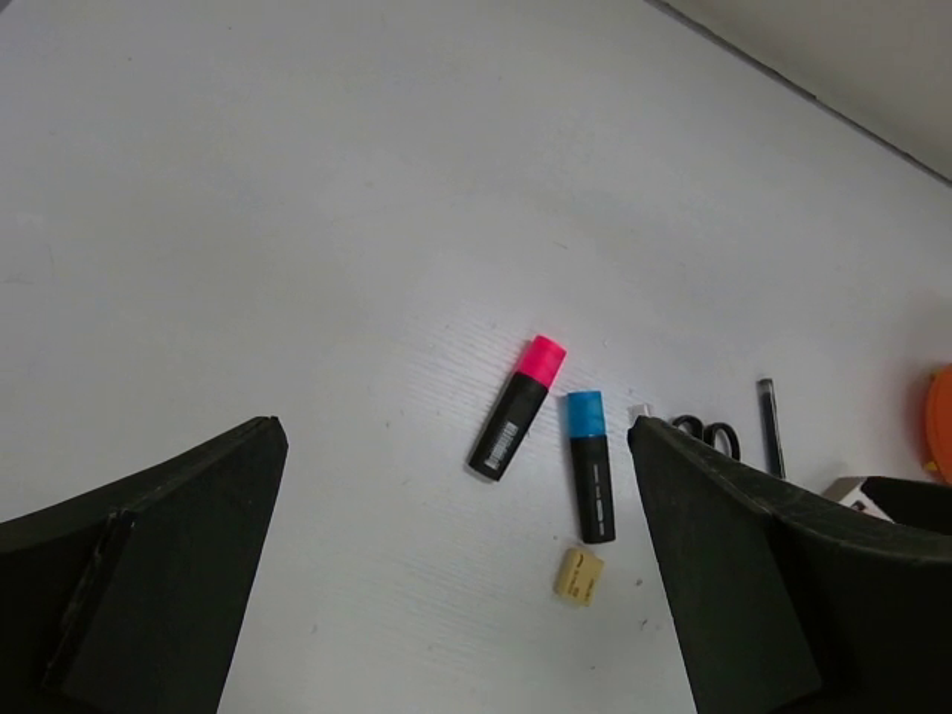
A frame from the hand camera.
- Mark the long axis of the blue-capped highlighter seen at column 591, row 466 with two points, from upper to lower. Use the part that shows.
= column 583, row 392 and column 599, row 543
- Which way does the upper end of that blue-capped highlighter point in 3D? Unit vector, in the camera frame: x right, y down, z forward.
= [-0.09, -0.98, 0.16]
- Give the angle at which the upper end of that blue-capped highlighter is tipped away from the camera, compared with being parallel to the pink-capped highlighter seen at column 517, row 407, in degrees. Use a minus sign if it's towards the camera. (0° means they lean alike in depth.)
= -15
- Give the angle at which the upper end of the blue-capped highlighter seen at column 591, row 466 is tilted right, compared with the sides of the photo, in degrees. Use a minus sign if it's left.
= -6
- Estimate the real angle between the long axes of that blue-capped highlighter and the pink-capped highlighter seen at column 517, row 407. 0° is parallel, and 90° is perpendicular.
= 35 deg
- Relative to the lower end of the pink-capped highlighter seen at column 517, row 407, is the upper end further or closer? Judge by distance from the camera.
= Further
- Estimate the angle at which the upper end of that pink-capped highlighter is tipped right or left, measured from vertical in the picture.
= 28 deg right
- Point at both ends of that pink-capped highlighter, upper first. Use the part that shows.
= column 552, row 341 and column 481, row 474
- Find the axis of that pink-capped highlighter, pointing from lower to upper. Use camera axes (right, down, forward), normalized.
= [0.48, -0.83, 0.29]
